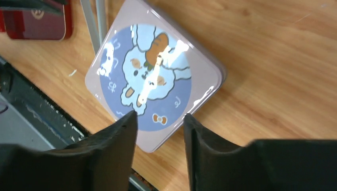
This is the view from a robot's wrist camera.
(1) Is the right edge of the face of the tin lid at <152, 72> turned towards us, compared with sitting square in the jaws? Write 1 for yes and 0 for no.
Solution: 1
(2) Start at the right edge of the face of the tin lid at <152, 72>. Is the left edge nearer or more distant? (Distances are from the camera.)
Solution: more distant
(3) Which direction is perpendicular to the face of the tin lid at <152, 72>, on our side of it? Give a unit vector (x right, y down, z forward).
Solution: (-0.40, 0.20, -0.89)
